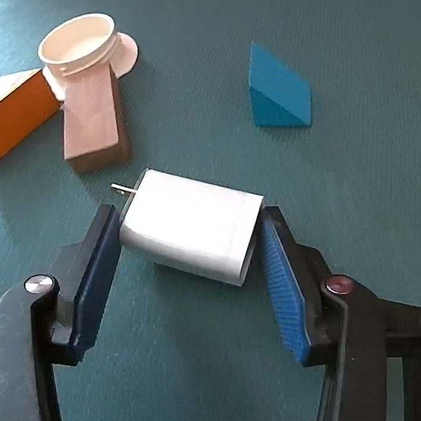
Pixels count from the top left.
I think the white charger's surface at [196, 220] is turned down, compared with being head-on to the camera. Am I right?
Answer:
nope
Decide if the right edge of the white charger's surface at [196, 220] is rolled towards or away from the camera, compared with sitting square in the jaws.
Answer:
towards the camera
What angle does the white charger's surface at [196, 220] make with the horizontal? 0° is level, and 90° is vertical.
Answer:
4°
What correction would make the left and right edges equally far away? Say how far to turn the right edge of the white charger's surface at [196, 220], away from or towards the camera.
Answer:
turn it 7° away from the camera
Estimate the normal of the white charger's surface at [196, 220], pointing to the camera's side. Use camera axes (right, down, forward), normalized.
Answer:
x=-0.08, y=-0.42, z=-0.90
